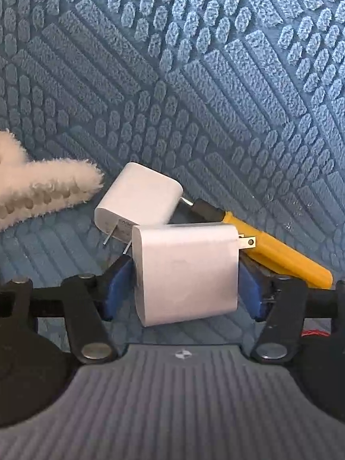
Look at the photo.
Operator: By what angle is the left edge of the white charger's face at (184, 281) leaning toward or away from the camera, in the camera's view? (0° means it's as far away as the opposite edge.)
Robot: 13 deg toward.
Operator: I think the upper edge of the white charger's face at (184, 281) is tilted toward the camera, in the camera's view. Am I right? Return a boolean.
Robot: True
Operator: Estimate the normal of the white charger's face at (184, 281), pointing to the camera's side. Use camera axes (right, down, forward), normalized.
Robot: (0.17, 0.11, -0.98)
